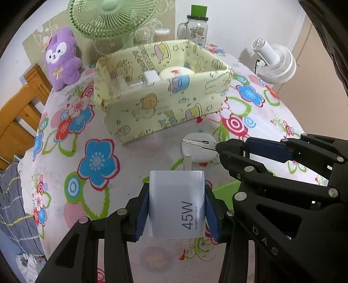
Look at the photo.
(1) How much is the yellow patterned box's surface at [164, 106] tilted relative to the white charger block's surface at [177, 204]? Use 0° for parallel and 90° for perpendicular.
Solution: 87 deg.
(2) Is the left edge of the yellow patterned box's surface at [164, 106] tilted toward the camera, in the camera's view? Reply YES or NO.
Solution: YES
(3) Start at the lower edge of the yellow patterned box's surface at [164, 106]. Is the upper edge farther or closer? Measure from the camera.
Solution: Closer.
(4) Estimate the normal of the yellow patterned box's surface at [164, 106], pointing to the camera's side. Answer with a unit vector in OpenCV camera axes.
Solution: x=0.41, y=0.82, z=-0.40
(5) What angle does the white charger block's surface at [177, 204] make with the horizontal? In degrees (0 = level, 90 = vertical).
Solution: 7 deg.
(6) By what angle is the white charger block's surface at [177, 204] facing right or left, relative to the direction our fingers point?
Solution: 2 deg left.
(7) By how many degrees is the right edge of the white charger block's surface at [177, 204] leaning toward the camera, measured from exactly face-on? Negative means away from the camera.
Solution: 0
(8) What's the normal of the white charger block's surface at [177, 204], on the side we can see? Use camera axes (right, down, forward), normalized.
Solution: x=-0.02, y=-0.38, z=-0.92
